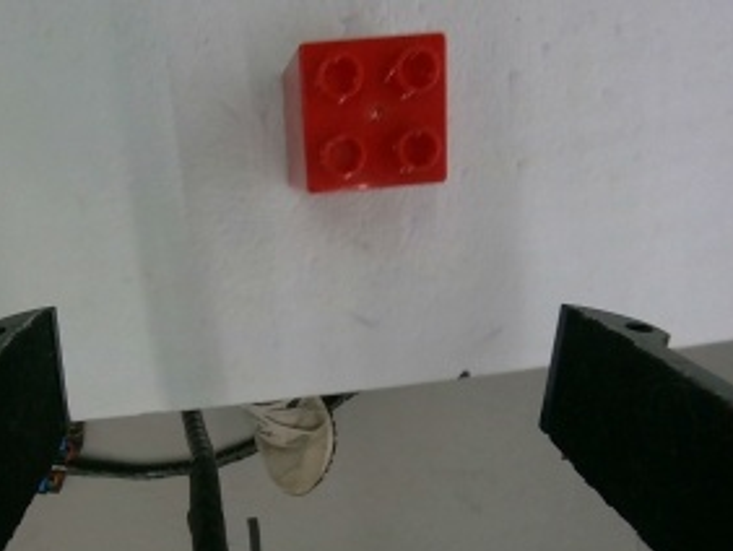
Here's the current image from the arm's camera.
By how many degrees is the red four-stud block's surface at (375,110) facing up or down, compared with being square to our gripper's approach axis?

up by 4°

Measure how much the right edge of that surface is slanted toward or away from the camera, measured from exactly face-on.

away by 15°

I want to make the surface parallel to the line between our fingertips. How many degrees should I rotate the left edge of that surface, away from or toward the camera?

turn it away from the camera by 2°

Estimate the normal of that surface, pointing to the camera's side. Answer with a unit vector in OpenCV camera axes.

[0.24, 0.17, -0.95]

